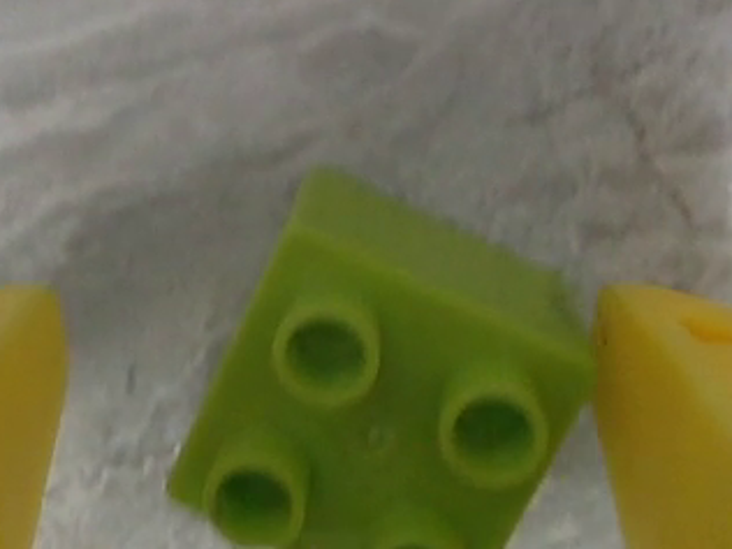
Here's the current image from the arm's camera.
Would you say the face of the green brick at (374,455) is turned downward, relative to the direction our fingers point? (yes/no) No
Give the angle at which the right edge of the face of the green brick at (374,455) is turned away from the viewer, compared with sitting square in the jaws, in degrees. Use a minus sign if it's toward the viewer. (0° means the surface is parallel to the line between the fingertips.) -6
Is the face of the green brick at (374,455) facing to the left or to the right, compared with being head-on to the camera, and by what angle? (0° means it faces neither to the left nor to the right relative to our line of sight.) 4° to the left
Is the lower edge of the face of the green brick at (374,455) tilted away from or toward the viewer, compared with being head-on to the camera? Away from the viewer
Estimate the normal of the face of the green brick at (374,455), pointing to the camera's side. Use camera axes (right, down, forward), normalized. x=-0.06, y=0.36, z=-0.93
